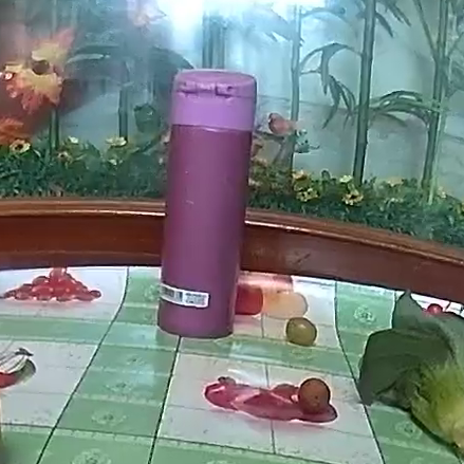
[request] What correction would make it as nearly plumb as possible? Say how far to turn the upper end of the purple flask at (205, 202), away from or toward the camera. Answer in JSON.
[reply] {"turn": "none", "degrees": 0}
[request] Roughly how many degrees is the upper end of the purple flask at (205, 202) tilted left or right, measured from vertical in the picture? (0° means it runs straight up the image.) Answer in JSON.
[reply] {"direction": "right", "degrees": 5}
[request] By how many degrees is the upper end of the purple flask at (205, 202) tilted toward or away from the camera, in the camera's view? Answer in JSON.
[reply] {"direction": "toward", "degrees": 8}
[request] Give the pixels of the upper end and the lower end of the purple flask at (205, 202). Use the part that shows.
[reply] (217, 68) and (191, 339)
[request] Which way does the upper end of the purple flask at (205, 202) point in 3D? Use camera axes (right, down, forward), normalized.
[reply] x=0.13, y=-0.98, z=-0.18
